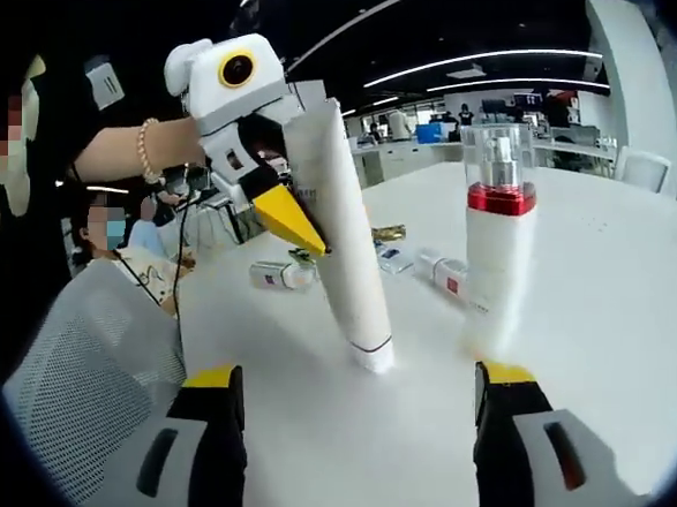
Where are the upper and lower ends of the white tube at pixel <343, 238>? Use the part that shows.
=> <310, 104> and <377, 373>
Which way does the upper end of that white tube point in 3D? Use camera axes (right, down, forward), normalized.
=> [-0.24, -0.88, -0.41]
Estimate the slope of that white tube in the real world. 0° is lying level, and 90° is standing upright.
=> 89°
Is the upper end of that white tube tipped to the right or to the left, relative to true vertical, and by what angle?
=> 1° right
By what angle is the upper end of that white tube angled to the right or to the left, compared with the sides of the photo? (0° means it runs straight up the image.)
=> 14° left
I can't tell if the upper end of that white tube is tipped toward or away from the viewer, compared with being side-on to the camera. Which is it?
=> toward
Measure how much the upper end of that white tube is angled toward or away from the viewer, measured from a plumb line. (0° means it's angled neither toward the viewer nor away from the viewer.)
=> 0°
